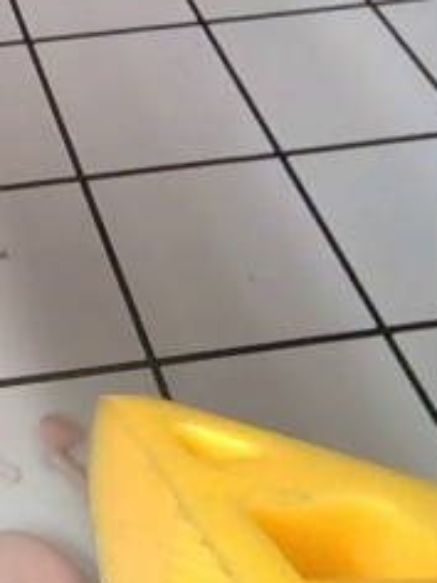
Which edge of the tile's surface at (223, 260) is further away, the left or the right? right
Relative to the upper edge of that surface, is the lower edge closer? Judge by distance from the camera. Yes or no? yes
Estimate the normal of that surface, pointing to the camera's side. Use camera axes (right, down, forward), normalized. (0.24, -0.57, -0.79)
